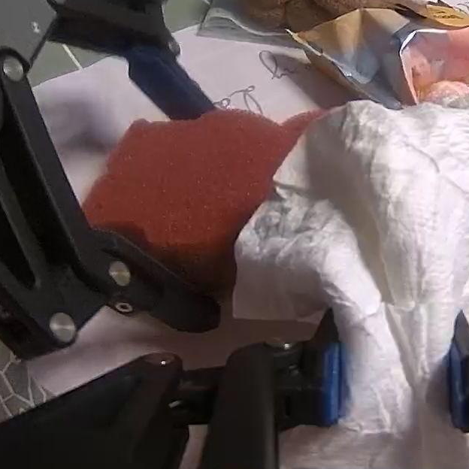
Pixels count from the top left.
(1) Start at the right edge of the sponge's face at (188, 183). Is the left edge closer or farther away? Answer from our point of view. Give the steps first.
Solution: Normal (right, down, forward): x=-0.16, y=-0.64, z=-0.75
Result: farther away
